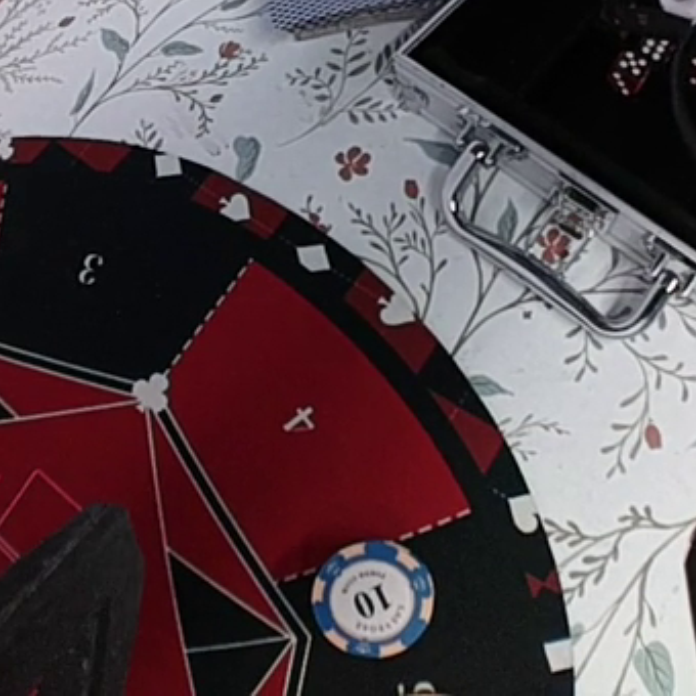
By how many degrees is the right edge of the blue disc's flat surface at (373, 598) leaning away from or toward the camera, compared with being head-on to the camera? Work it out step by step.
Normal (right, down, forward): x=-0.08, y=-0.28, z=-0.96
Result: 3° toward.
